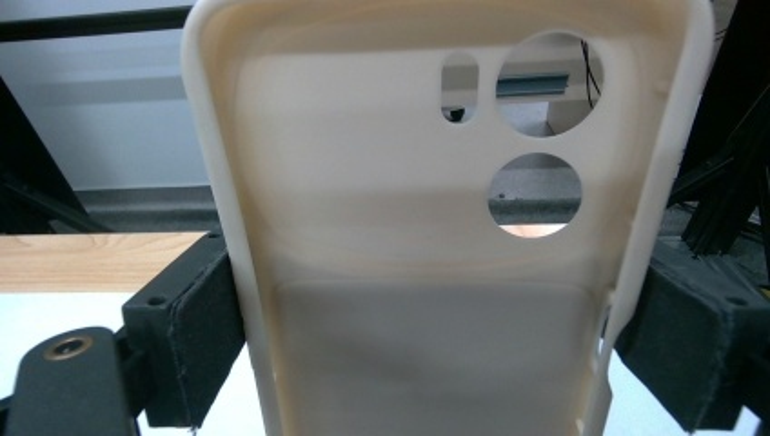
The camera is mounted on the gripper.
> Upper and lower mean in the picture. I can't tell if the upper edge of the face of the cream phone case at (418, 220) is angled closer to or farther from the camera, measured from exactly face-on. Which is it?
closer
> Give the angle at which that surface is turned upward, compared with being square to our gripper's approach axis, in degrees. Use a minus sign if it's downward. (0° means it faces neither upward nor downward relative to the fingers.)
-4
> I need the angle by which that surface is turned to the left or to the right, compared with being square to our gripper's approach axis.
2 deg left
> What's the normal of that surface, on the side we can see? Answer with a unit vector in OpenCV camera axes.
[-0.04, 0.37, -0.93]
